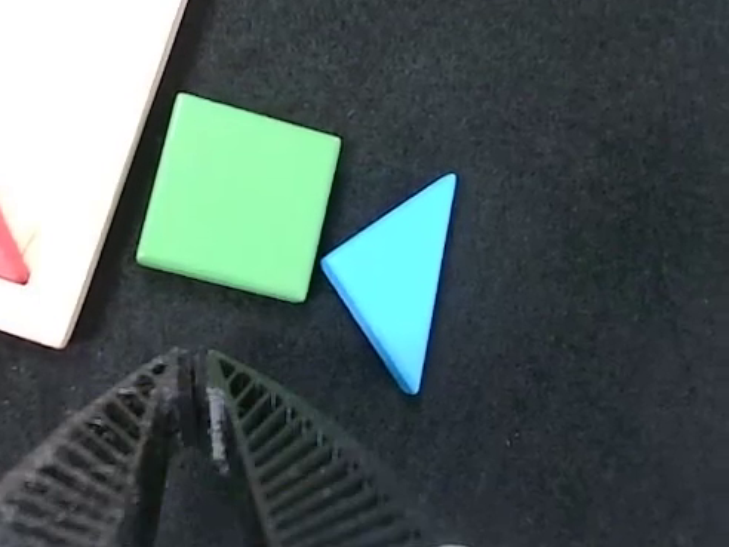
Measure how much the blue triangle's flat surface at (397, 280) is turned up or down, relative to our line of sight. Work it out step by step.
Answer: Normal (right, down, forward): [0.27, -0.06, -0.96]
Result: up by 3 deg
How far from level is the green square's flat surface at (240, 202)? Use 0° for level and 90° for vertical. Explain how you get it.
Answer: Normal (right, down, forward): [0.28, -0.06, -0.96]
Up: [0.29, -0.06, -0.95]
Result: 1 deg
